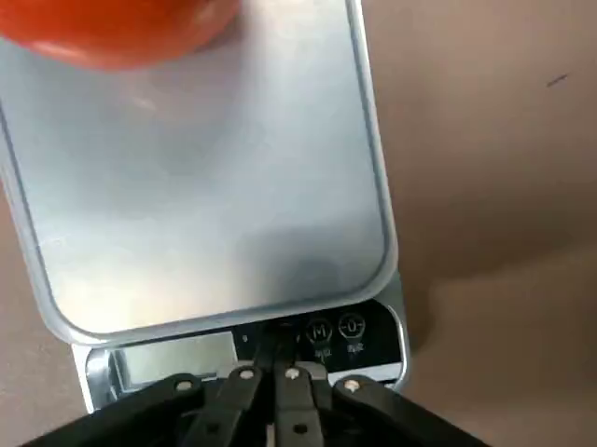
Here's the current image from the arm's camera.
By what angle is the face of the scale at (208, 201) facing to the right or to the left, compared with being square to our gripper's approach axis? To the right by 2°.
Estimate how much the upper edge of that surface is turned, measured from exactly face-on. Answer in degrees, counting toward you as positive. 1
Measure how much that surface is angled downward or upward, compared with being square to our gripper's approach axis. Upward by 2°.
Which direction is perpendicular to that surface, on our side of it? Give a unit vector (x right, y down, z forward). [0.01, 0.07, -1.00]
